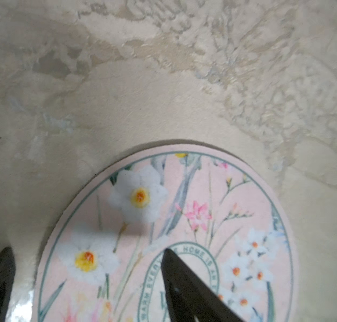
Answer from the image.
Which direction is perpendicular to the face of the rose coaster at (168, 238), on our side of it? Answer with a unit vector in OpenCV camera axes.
[0.53, 0.03, -0.85]

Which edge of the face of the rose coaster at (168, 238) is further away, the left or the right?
The right edge

